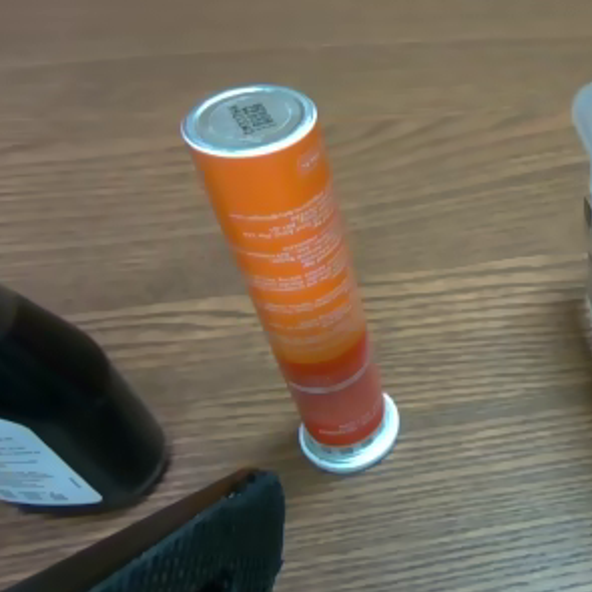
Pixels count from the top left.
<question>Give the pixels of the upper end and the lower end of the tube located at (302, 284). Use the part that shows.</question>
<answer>(233, 89) and (367, 468)</answer>
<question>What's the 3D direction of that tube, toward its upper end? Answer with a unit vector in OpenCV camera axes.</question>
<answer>x=-0.22, y=-0.65, z=-0.72</answer>
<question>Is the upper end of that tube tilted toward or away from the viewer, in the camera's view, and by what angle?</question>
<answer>50 degrees toward</answer>
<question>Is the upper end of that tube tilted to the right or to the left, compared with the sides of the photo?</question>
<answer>left</answer>
